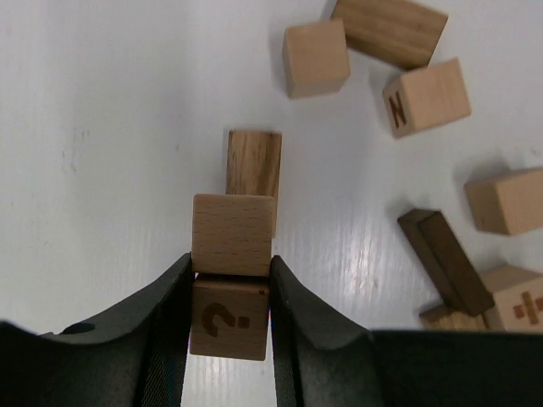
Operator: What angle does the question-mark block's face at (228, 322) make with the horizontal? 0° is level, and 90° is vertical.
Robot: 4 deg
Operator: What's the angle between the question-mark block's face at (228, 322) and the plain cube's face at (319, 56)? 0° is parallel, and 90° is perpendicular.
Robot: 3 deg
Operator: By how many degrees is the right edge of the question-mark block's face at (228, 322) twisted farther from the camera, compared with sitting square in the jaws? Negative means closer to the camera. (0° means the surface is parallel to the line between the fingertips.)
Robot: -5
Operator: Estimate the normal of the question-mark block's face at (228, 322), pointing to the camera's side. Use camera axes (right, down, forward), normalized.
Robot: (-0.02, 0.06, -1.00)
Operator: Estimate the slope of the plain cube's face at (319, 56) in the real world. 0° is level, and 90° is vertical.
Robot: 1 deg
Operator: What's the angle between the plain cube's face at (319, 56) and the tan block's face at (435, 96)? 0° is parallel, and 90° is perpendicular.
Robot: 0 deg
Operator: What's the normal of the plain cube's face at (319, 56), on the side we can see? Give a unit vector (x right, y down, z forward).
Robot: (0.02, 0.02, -1.00)
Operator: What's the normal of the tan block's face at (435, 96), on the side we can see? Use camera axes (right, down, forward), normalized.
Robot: (0.02, 0.02, -1.00)
